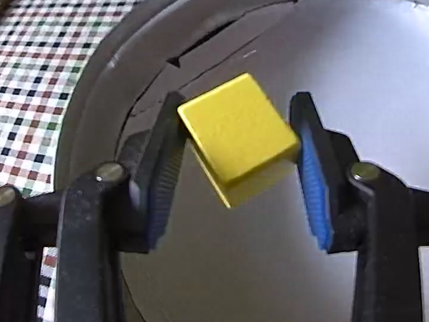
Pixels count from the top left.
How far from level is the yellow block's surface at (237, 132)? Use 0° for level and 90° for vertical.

6°

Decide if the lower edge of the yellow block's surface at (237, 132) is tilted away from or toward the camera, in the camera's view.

toward the camera

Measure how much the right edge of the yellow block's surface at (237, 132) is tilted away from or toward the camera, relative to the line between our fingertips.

toward the camera by 2°

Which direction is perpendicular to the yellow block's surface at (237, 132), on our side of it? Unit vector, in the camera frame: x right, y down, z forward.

x=-0.07, y=-0.37, z=-0.93

